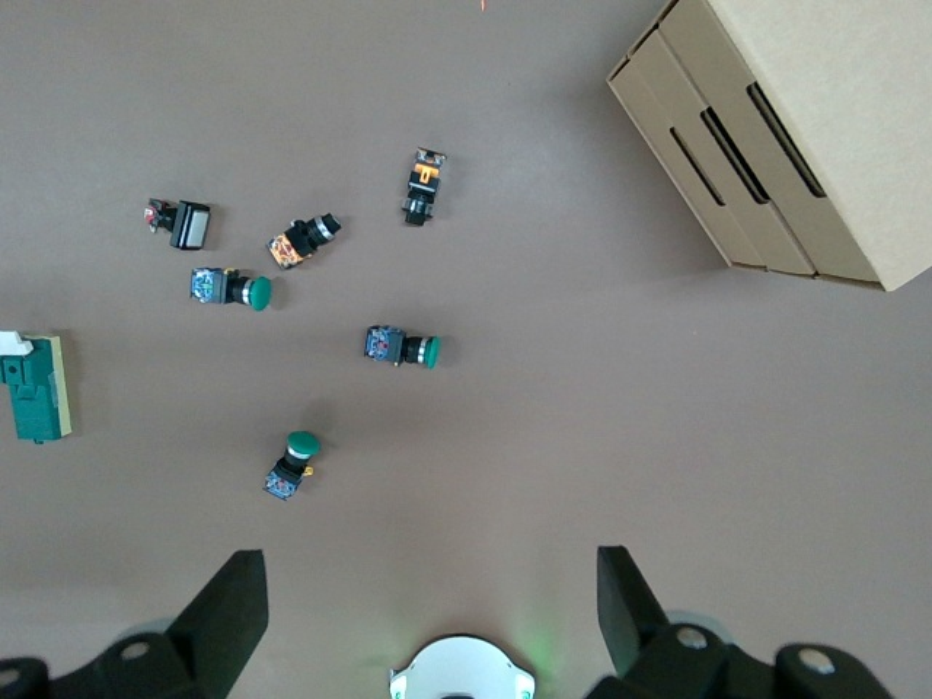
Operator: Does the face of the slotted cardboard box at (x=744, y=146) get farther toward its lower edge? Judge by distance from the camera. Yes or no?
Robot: yes
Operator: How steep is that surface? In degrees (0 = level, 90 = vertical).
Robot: 90 deg
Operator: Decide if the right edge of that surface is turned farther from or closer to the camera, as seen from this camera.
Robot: closer
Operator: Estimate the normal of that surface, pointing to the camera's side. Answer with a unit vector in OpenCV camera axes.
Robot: x=-0.79, y=0.59, z=0.15
